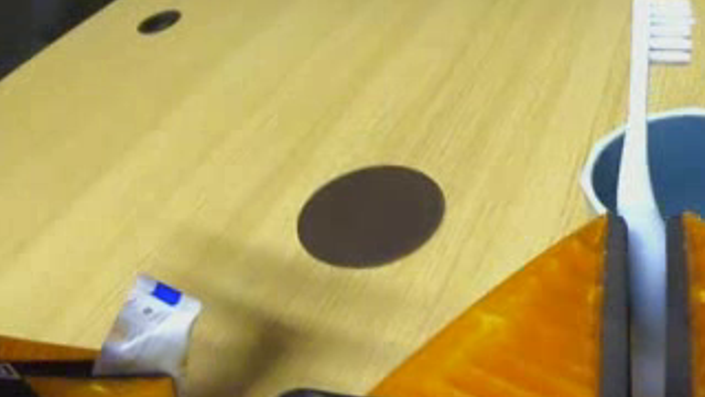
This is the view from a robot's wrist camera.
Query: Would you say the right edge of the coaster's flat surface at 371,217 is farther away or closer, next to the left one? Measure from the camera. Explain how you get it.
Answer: Normal (right, down, forward): x=-0.36, y=-0.67, z=-0.65
Result: Closer
